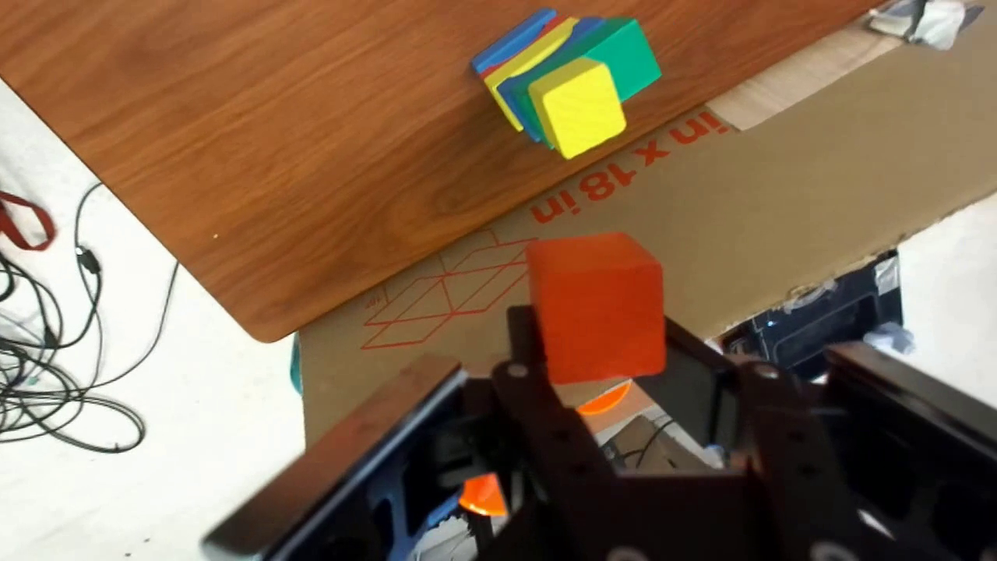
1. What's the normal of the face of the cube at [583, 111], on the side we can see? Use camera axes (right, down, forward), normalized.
(0.22, 0.59, -0.78)
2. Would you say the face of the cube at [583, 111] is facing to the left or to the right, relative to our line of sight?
to the right
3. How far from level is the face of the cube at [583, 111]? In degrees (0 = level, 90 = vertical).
6°
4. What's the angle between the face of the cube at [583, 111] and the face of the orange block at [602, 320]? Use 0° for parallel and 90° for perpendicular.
26°
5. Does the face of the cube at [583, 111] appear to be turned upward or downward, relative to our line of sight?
downward
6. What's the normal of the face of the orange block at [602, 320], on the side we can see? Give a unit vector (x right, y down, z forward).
(0.14, 0.19, -0.97)
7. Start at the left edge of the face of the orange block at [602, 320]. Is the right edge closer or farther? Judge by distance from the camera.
farther
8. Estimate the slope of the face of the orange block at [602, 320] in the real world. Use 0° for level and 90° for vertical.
20°
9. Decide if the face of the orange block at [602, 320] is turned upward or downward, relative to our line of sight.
downward
